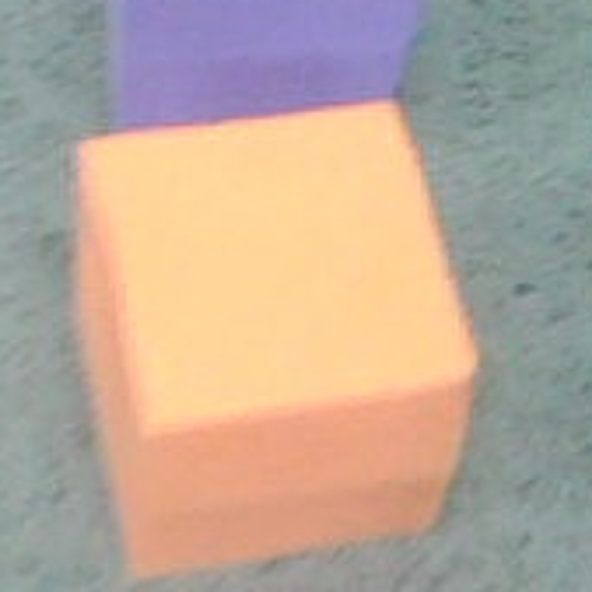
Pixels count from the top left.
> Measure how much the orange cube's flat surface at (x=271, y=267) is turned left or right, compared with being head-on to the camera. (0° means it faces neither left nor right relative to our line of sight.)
right by 7 degrees
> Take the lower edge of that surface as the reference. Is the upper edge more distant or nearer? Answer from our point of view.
more distant
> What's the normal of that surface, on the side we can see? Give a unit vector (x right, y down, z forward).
x=0.12, y=-0.52, z=-0.85
